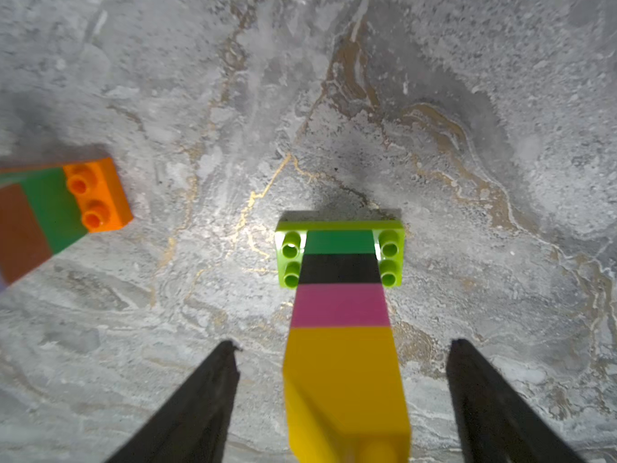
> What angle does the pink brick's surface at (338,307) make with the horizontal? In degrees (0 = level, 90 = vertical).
87°
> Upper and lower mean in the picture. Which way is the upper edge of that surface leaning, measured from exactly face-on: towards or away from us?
away
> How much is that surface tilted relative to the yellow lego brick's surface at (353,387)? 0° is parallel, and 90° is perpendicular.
7°
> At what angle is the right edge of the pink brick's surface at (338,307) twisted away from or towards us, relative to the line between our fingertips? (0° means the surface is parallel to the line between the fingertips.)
0°
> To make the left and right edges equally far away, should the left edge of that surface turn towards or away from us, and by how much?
turn it towards us by 1°
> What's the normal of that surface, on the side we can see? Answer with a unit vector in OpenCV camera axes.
[-0.05, -0.86, -0.51]
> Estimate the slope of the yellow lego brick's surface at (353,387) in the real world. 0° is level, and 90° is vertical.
80°
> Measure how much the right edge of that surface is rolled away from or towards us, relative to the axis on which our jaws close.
towards by 1°
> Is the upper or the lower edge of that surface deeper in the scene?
upper
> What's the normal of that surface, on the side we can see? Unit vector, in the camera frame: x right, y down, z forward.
[-0.08, -0.79, -0.61]
